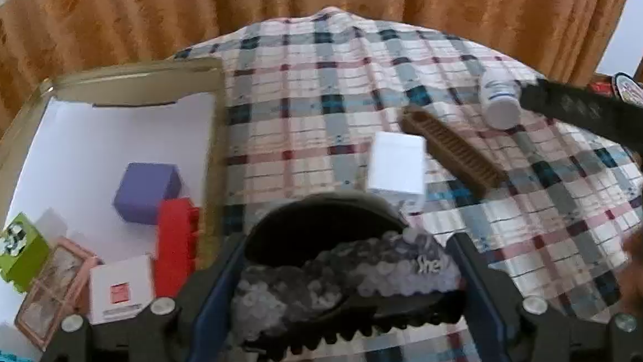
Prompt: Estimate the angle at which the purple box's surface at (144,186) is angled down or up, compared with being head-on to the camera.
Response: 39 deg up.

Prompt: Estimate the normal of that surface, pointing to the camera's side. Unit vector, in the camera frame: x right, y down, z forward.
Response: (0.02, -0.60, -0.80)

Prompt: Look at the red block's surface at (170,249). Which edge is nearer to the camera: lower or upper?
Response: Lower.

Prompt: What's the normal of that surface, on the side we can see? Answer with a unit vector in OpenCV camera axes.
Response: (-0.03, -0.61, -0.79)

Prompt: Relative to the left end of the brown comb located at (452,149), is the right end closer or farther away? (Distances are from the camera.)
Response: Closer.

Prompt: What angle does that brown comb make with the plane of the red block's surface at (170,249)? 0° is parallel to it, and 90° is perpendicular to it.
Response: 0 deg.

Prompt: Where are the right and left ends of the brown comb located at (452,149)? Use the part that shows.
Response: (499,192) and (403,108)

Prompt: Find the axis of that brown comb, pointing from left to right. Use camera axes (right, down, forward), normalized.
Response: (0.53, 0.66, -0.53)

